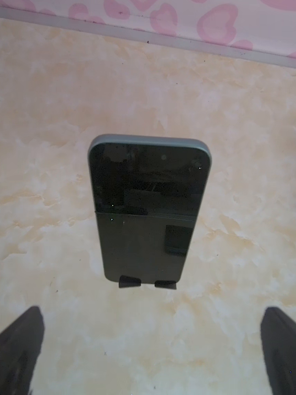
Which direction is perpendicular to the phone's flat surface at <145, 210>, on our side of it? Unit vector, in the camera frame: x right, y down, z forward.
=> (0.20, 0.68, -0.70)
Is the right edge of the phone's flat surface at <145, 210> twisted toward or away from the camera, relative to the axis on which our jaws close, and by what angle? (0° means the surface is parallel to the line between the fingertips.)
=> away from the camera by 13 degrees
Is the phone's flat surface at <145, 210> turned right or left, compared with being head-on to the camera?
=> right
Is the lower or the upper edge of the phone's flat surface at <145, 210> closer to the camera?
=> the upper edge
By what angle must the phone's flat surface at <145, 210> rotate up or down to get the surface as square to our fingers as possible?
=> turn it up by 15 degrees
